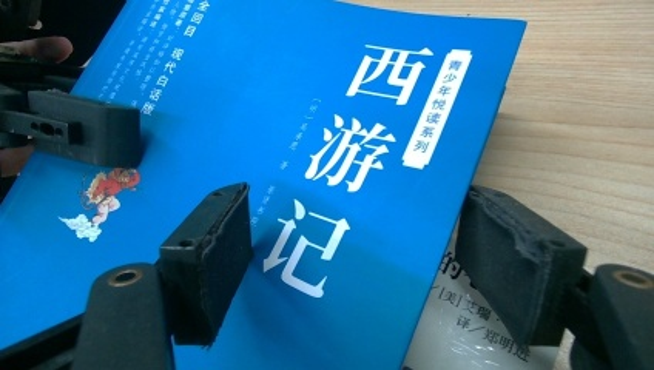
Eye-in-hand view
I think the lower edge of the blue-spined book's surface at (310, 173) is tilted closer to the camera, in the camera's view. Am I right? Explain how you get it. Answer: Normal (right, down, forward): (-0.30, -0.31, -0.90)
Result: Yes
